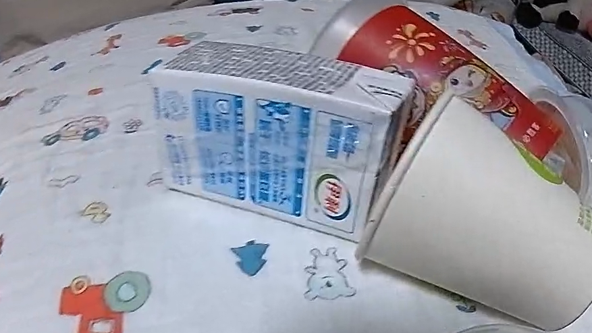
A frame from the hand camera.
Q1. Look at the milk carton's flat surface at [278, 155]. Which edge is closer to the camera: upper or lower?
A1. upper

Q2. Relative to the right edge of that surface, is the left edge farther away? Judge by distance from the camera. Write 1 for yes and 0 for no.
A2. 1

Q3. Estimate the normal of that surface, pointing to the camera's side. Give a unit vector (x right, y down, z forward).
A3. (-0.39, 0.51, -0.77)

